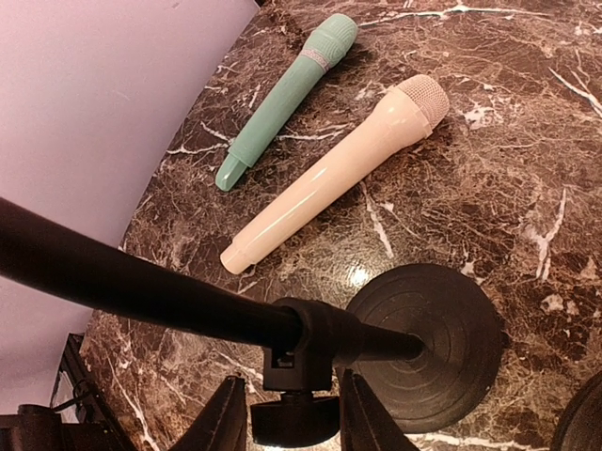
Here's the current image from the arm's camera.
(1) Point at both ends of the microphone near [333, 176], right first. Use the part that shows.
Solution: [439, 85] and [227, 268]
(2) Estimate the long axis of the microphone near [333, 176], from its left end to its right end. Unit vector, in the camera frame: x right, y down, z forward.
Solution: x=0.73, y=-0.62, z=-0.28
